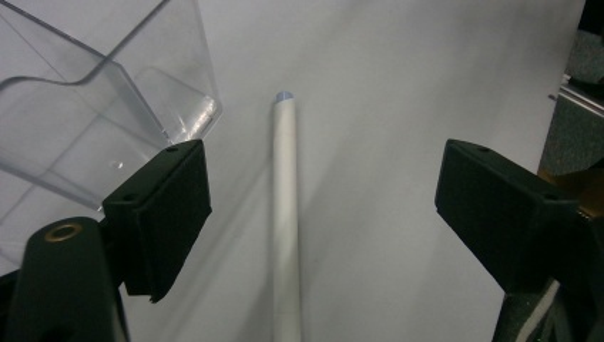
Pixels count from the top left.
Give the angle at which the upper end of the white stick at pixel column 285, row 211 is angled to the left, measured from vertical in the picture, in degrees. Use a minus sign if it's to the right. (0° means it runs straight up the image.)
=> 0
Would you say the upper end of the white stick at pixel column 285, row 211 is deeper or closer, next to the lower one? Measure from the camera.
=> Deeper.
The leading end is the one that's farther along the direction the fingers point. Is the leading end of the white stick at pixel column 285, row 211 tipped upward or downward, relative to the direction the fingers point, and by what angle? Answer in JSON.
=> {"direction": "up", "degrees": 54}
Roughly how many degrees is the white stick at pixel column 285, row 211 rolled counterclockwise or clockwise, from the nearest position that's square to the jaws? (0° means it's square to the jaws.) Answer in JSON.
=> {"direction": "CCW", "degrees": 1}
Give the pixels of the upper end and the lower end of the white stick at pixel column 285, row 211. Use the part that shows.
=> column 285, row 91 and column 285, row 341
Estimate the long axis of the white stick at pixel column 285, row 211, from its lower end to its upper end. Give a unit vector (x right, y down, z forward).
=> (-0.02, -0.95, 0.32)
